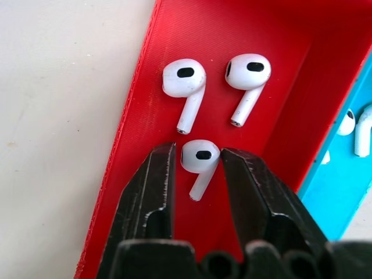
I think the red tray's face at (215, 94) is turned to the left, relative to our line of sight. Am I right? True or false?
false
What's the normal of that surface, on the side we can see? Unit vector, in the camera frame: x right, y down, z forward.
x=0.15, y=0.29, z=-0.94
